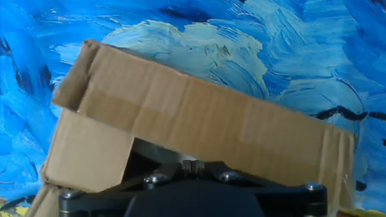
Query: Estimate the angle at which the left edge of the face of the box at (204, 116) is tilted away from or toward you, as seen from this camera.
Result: Toward me by 9 degrees.
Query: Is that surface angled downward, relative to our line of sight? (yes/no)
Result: No.
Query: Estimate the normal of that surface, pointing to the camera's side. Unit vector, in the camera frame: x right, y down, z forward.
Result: x=0.13, y=-0.35, z=-0.93
